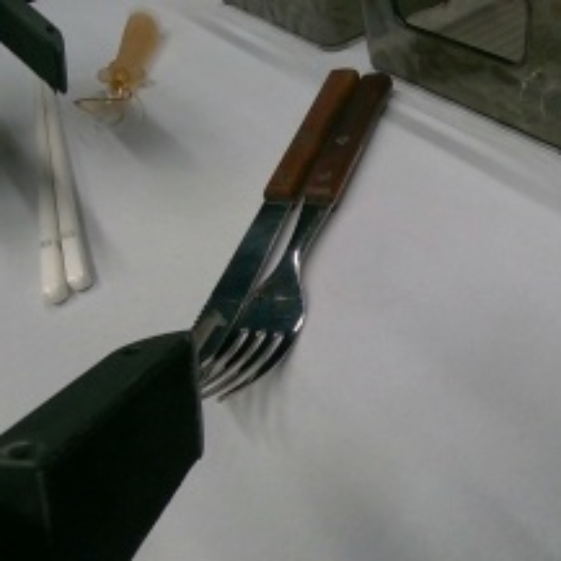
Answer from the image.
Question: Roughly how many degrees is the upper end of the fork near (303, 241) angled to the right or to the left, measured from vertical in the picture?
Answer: Right by 24 degrees

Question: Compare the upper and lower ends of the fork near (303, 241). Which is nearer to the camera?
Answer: Lower

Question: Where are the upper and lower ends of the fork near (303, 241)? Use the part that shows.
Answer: (378, 71) and (229, 407)

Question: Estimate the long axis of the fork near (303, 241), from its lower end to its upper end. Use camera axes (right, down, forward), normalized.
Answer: (0.34, -0.76, 0.55)

